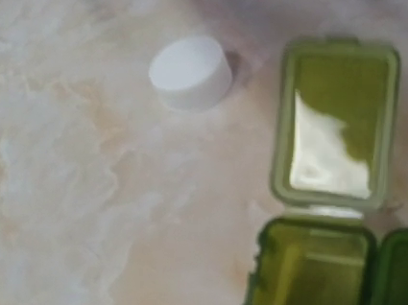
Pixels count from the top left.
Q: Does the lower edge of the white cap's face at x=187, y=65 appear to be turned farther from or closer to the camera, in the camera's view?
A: Closer
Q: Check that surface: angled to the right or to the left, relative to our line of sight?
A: Left
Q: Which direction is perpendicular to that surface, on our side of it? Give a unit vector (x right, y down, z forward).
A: [-0.29, -0.56, -0.77]
